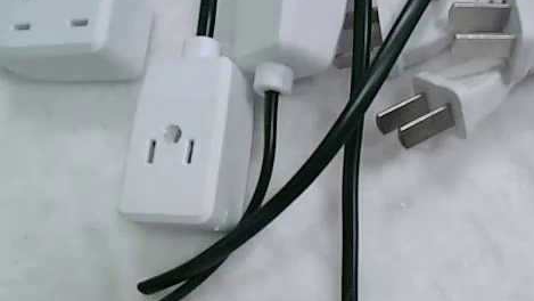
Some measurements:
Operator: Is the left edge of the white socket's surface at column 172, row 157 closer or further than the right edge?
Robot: Further.
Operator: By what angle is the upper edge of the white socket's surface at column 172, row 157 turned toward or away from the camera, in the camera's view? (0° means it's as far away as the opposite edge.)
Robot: 19° away.
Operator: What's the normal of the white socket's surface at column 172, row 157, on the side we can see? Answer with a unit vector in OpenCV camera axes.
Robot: [-0.38, -0.30, -0.88]
